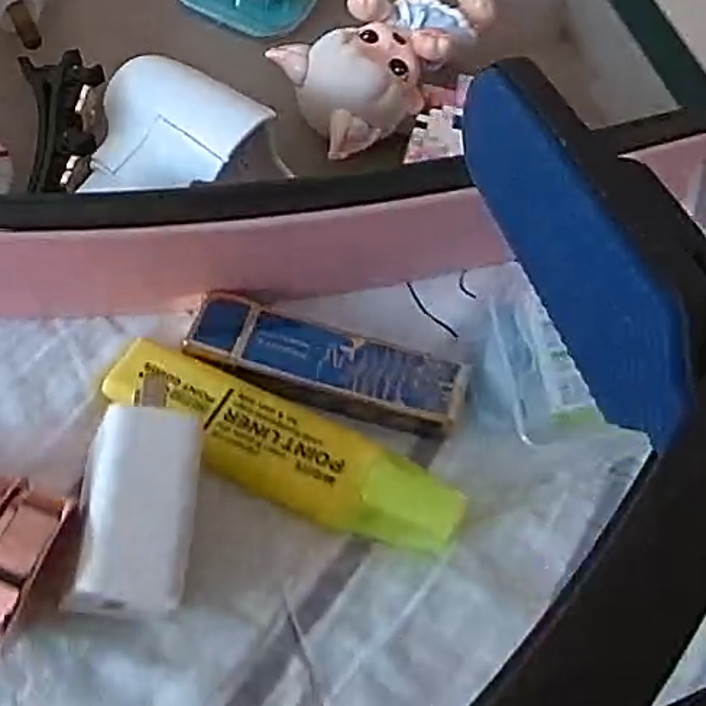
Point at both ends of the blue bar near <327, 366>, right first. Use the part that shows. <462, 408> and <194, 317>
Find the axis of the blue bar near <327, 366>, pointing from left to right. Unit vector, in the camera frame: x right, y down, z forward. x=0.93, y=0.36, z=0.08
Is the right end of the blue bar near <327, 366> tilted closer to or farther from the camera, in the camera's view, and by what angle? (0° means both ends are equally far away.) farther from the camera by 4 degrees
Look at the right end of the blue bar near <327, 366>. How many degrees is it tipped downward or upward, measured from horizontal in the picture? downward by 19 degrees
